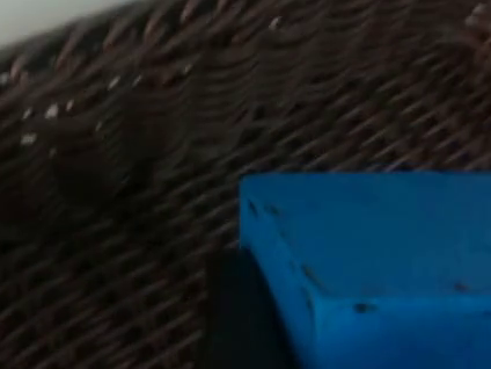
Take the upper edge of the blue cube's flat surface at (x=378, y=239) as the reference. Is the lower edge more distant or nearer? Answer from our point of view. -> Nearer
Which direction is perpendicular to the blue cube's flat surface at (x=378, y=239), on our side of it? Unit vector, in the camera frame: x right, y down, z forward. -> [0.00, -0.93, -0.37]
